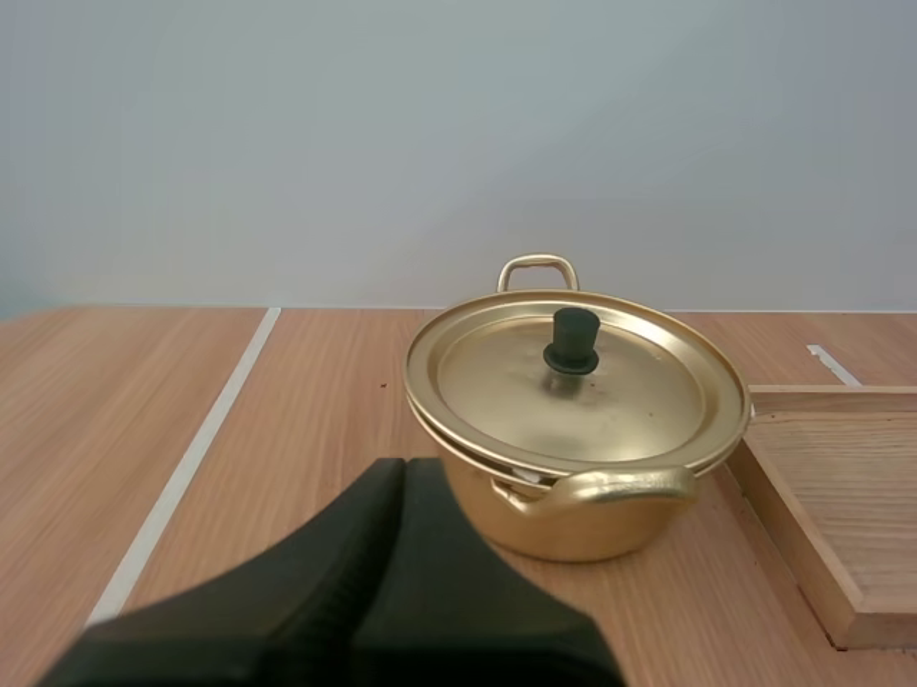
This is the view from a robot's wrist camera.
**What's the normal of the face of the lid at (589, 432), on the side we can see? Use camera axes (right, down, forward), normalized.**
(0.00, -0.88, -0.47)

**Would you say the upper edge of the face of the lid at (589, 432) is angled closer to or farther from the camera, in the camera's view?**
Farther

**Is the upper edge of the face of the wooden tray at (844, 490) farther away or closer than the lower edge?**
Farther away

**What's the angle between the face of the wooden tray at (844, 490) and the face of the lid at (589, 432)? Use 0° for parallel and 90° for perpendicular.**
3°

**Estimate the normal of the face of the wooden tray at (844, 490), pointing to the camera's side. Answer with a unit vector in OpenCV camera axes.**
(0.01, -0.86, -0.52)

